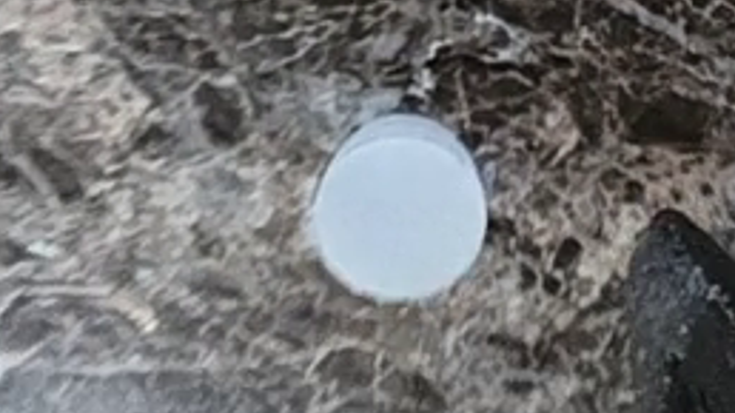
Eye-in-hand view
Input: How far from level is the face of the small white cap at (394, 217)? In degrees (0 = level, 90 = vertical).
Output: 1°
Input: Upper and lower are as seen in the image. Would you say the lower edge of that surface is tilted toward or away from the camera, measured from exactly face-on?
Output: Away
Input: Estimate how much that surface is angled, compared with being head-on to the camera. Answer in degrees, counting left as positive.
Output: 0
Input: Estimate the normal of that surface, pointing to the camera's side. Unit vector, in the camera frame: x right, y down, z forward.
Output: [-0.03, 0.19, -0.98]
